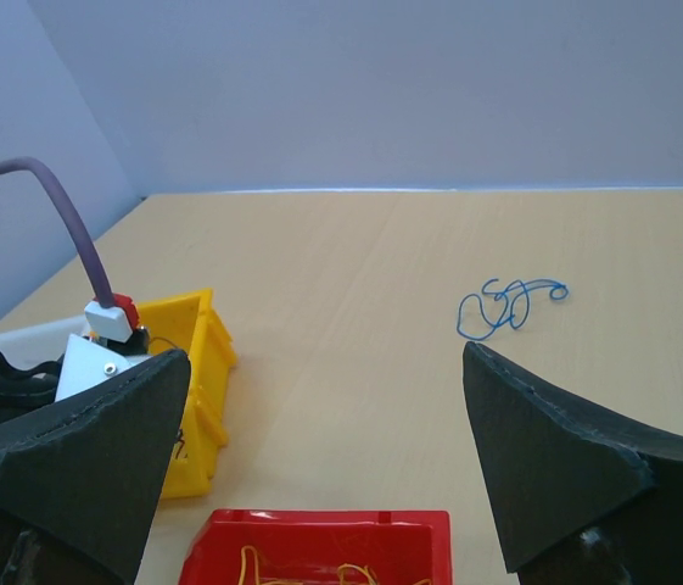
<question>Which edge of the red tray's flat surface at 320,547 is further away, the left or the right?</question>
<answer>The left edge</answer>
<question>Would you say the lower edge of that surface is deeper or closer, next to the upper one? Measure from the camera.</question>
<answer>Deeper</answer>
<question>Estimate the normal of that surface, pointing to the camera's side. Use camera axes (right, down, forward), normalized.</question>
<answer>x=-0.16, y=0.54, z=-0.83</answer>
